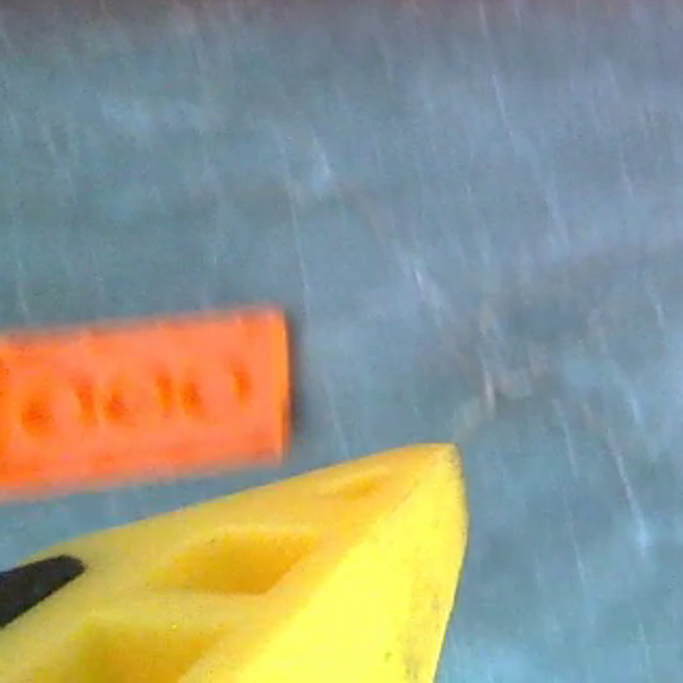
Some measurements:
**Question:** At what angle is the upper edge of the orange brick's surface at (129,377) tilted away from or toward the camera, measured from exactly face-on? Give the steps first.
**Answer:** Normal (right, down, forward): (-0.23, 0.02, -0.97)
Result: toward by 2 degrees

